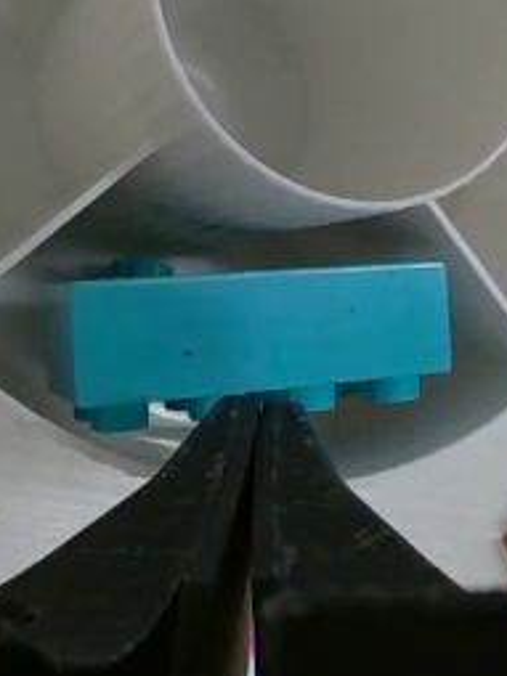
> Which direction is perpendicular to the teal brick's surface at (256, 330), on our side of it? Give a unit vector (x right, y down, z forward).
x=0.30, y=0.06, z=-0.95
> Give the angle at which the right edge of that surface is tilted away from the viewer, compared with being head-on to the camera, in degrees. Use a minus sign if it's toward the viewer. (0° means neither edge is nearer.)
18
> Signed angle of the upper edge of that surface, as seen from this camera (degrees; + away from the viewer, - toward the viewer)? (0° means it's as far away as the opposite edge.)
-3
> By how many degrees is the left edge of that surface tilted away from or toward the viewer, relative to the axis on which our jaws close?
toward the viewer by 20 degrees
